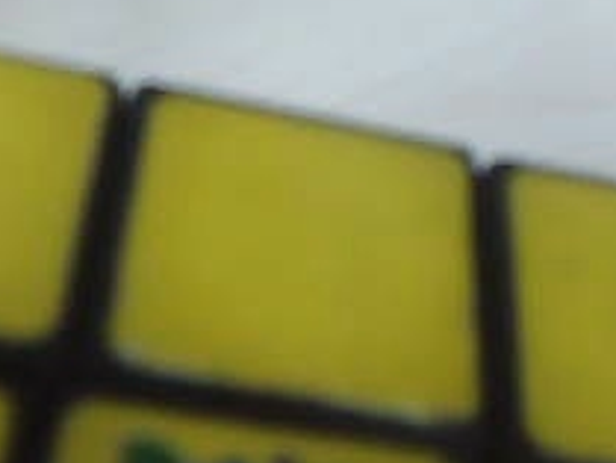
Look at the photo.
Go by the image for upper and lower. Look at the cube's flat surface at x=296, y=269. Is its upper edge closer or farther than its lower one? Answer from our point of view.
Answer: Farther.
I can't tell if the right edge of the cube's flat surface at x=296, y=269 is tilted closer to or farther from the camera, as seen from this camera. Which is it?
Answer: Farther.
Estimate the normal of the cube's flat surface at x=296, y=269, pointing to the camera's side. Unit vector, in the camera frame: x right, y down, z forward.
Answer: [0.24, -0.65, -0.72]
